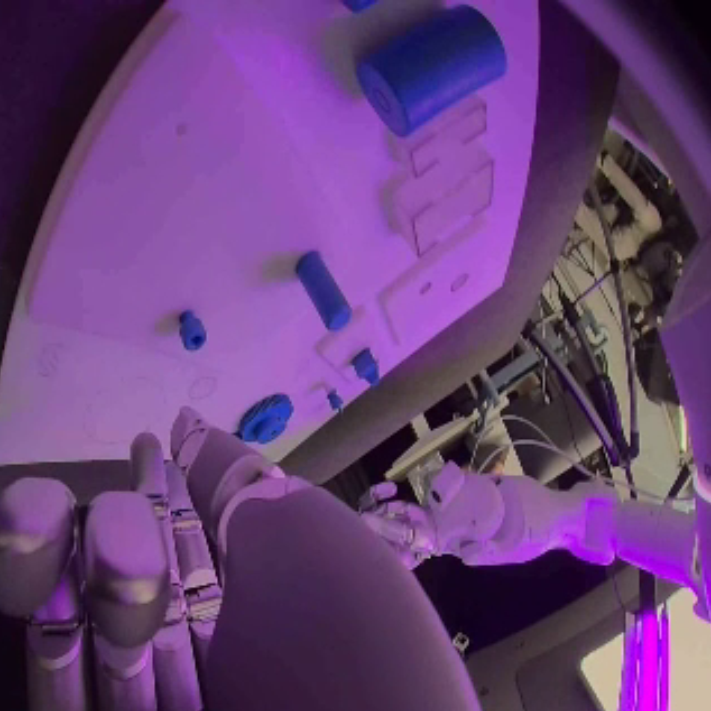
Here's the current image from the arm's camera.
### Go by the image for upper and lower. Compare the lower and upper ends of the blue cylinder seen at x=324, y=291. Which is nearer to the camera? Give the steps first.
Ends: upper x=304, y=257; lower x=343, y=326
Axis, lower to upper (right, down, forward): x=-0.48, y=-0.78, z=0.40
Result: The lower end.

